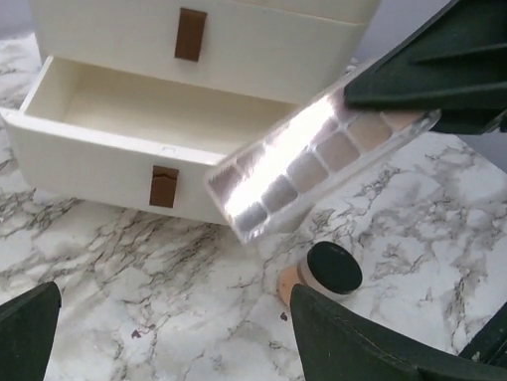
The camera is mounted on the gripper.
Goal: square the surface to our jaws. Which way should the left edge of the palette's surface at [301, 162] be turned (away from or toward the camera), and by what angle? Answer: turn it 8 deg toward the camera
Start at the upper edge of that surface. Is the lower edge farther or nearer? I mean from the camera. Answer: nearer
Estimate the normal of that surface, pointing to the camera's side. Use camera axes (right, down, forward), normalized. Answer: [0.02, -0.23, -0.97]
